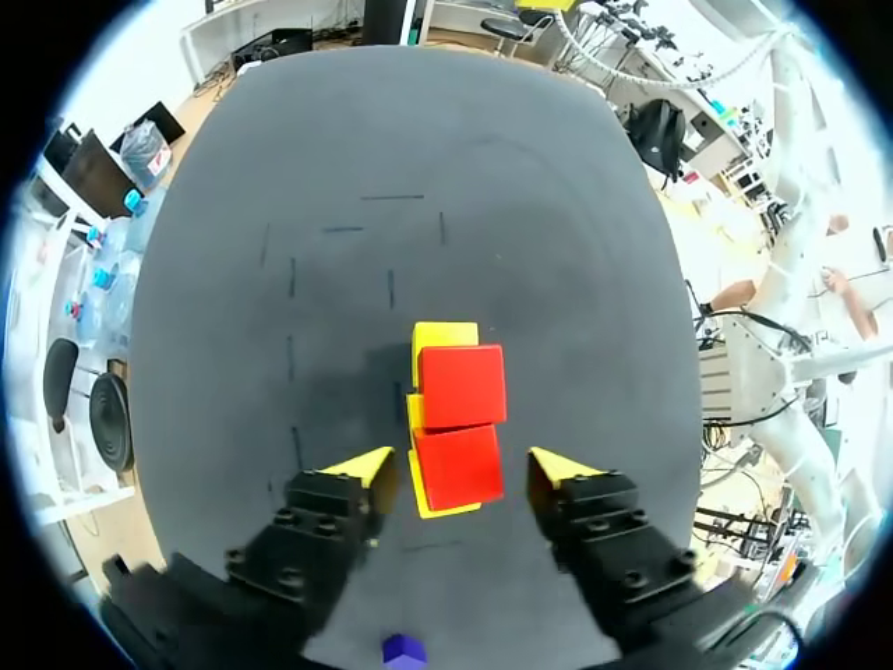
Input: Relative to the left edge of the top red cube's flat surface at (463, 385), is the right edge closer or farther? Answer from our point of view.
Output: farther
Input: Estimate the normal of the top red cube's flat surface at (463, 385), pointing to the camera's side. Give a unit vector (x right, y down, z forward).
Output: x=0.17, y=-0.19, z=-0.97
